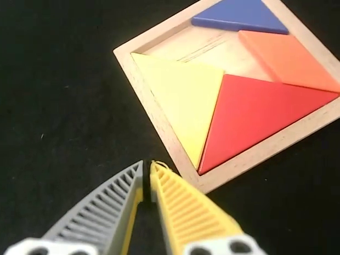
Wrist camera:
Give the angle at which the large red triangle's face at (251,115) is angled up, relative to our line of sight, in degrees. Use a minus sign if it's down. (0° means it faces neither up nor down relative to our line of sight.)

20

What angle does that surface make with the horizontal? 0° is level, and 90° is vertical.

0°

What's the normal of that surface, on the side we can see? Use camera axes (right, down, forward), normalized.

x=-0.12, y=-0.29, z=-0.95

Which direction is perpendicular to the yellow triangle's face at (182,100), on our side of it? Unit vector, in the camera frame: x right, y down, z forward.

x=-0.11, y=-0.30, z=-0.95

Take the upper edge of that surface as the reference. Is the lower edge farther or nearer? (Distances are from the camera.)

nearer

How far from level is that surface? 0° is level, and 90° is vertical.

0°

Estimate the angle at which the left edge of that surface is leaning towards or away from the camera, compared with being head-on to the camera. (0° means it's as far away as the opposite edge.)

away by 4°

